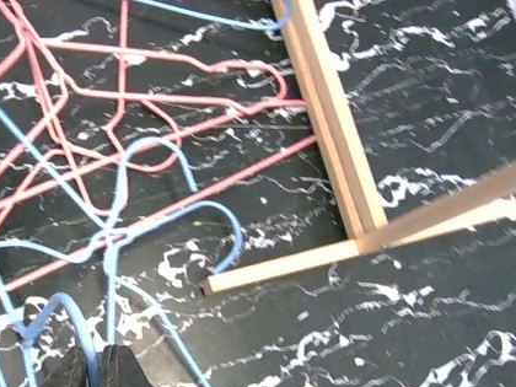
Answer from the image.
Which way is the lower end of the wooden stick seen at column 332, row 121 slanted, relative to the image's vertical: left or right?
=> Right
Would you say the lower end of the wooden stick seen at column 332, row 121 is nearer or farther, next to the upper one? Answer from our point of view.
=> Nearer
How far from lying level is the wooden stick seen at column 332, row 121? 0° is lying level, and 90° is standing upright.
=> 1°
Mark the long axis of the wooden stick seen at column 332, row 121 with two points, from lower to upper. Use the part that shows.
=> column 370, row 232 and column 291, row 1
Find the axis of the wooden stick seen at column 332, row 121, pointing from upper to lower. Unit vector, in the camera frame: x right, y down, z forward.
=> x=0.30, y=0.92, z=-0.25
